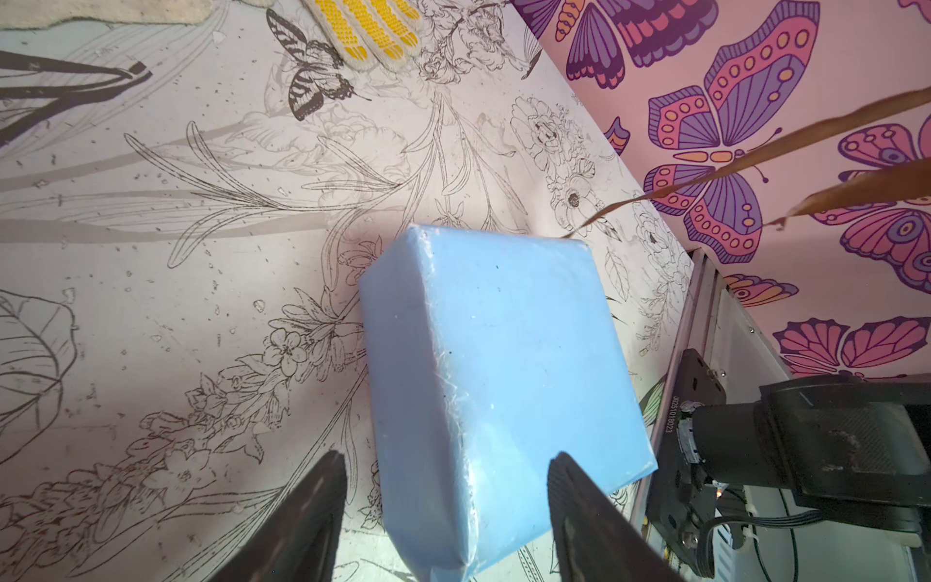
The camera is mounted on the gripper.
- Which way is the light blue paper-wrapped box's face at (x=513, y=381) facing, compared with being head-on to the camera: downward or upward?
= Upward
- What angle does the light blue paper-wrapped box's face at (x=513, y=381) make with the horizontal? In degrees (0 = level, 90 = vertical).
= 2°
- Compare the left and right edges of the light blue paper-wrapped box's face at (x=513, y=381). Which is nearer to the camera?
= The left edge
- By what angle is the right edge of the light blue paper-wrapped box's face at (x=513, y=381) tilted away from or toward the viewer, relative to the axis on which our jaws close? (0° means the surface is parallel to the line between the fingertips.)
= Away from the viewer by 32°
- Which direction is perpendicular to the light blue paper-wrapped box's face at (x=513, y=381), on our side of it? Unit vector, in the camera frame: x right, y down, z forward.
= [0.56, -0.32, -0.76]
